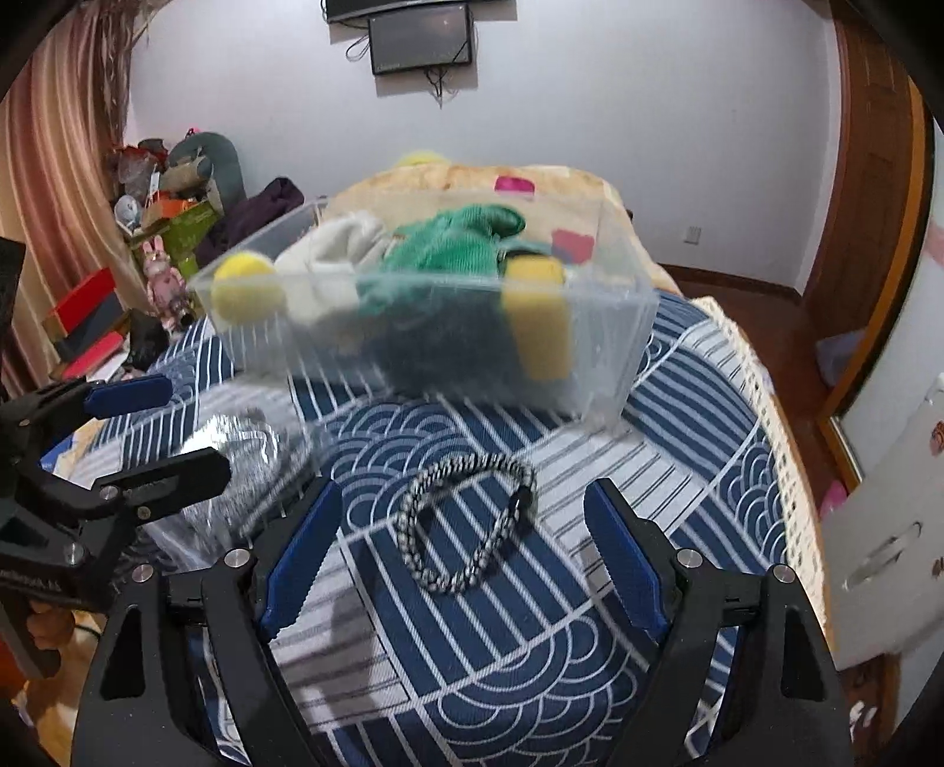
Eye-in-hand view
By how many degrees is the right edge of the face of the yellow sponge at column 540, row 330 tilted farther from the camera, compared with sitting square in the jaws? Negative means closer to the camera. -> -14
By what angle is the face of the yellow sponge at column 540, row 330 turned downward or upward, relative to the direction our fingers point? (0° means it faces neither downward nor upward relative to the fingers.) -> Downward by 34 degrees.
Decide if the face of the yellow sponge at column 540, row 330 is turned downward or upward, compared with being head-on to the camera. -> Downward.
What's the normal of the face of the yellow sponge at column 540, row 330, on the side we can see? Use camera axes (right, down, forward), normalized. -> (-0.23, 0.71, -0.66)
